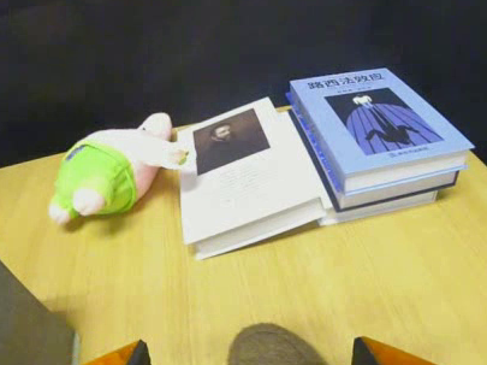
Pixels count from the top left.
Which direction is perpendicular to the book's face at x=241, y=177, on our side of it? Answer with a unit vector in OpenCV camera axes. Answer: (-0.33, -0.69, -0.64)
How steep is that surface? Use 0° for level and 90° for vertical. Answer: 12°
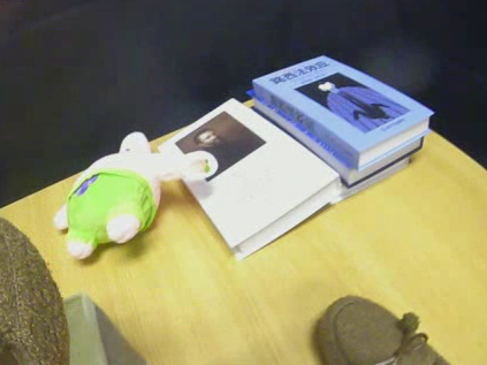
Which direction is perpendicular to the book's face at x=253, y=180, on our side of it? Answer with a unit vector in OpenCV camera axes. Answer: (-0.30, -0.64, -0.71)
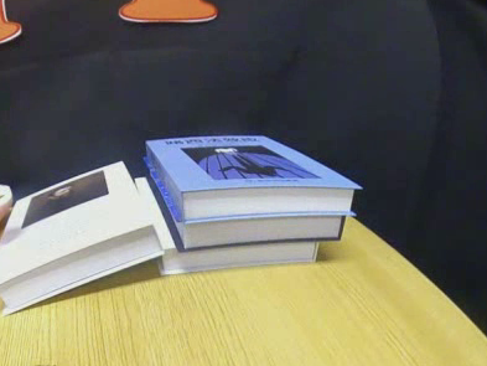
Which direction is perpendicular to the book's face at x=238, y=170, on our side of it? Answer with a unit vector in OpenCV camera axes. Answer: (0.04, -0.94, -0.33)
